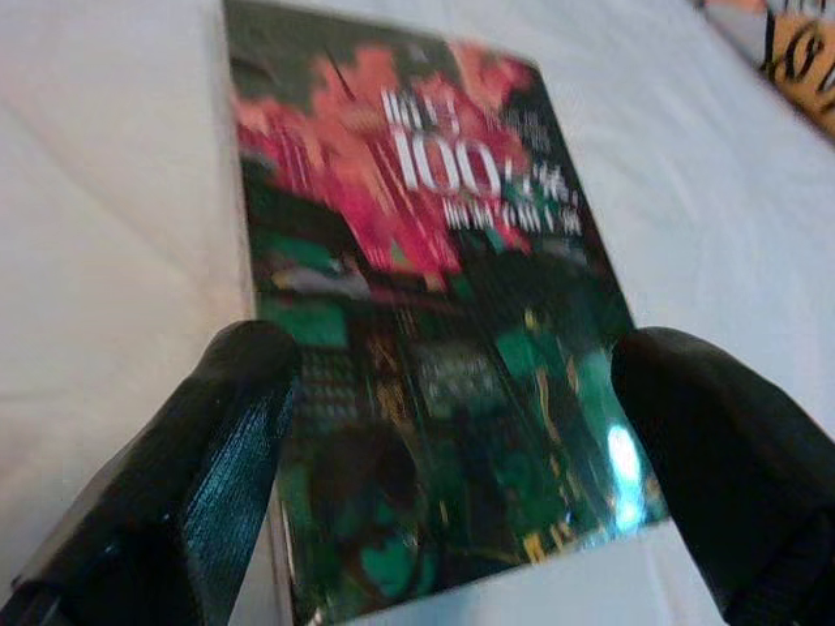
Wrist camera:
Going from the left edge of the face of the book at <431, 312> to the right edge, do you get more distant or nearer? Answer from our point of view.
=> More distant.
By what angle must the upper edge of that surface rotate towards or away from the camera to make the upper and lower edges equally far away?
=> Turn it towards the camera by 26 degrees.
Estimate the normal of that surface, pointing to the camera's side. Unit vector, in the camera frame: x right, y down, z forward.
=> (0.41, -0.40, -0.82)
